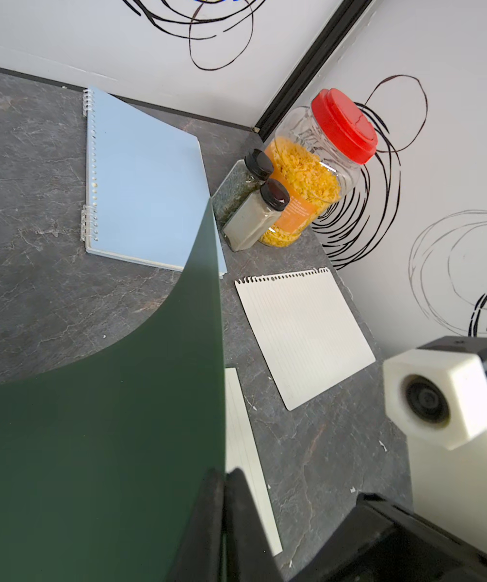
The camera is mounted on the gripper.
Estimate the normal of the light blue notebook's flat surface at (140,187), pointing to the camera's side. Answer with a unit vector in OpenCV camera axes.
[0.61, -0.45, -0.65]
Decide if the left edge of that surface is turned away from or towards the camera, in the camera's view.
towards
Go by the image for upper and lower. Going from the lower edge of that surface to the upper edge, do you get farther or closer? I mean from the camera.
farther
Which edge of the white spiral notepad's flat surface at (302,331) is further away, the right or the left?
the right edge
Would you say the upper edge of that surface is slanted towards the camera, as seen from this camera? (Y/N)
N
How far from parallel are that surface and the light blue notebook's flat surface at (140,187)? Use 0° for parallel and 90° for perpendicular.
2°
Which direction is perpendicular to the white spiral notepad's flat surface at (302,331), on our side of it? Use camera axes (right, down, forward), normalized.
[0.58, -0.47, -0.67]
